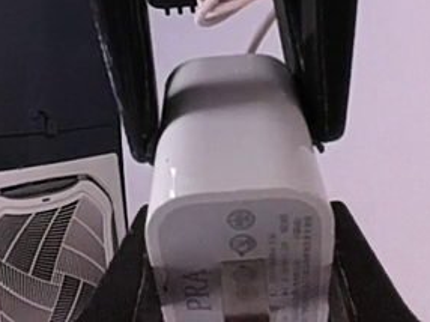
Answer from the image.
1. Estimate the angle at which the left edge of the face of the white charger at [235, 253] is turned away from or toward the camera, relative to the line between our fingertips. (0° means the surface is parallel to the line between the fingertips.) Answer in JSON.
{"direction": "toward", "degrees": 2}
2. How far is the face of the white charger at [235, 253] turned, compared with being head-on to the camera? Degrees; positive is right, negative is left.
2
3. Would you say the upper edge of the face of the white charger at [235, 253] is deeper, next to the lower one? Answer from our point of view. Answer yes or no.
no
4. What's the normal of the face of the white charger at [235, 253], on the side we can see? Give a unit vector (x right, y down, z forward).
[0.00, 0.48, -0.88]
